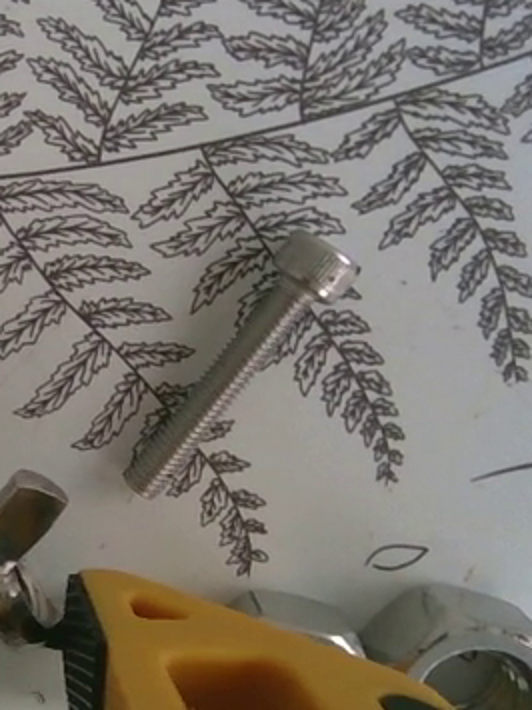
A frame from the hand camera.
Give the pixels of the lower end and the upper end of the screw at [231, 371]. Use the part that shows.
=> [136, 491] and [331, 245]
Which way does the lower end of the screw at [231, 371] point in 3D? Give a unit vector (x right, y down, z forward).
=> [-0.60, 0.79, 0.09]
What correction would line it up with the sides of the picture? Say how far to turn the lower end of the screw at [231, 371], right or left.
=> Turn it right by 38 degrees
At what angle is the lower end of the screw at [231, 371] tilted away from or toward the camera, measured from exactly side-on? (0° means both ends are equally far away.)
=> Away from the camera by 8 degrees
